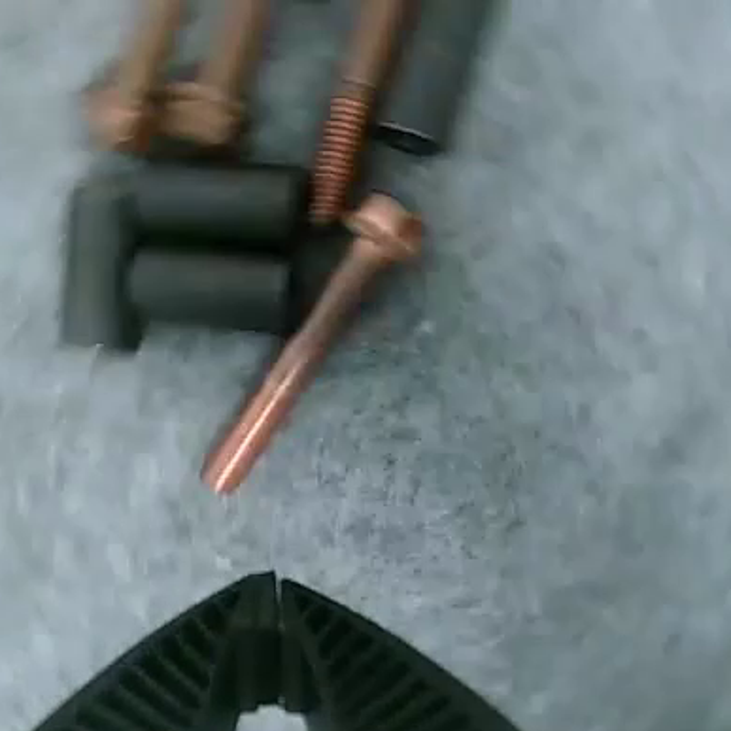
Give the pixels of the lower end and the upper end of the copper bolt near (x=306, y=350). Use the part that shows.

(x=213, y=490) and (x=401, y=205)

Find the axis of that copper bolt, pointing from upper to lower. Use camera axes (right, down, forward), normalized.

(-0.56, 0.81, 0.17)

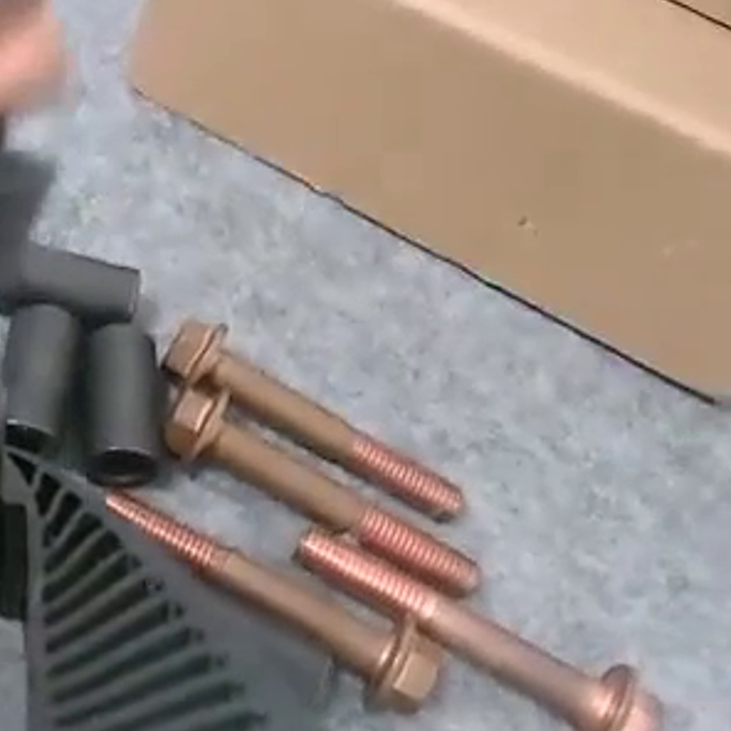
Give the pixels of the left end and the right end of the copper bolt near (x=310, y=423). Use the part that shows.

(x=172, y=342) and (x=461, y=512)

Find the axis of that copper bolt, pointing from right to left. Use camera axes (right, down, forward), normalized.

(-0.83, -0.50, -0.23)

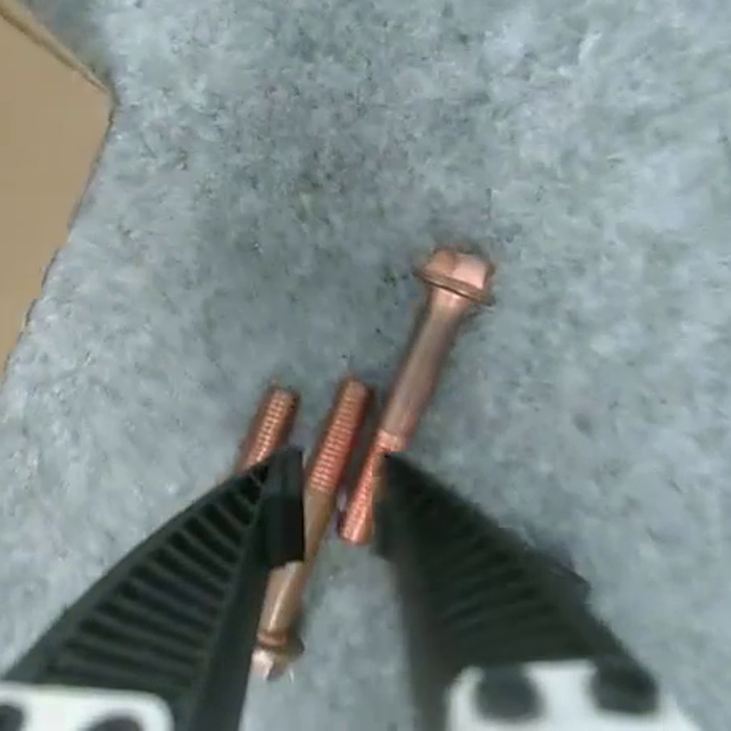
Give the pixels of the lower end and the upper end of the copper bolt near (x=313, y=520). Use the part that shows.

(x=262, y=676) and (x=358, y=380)

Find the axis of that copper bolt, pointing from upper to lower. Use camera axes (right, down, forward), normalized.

(-0.31, 0.95, -0.03)

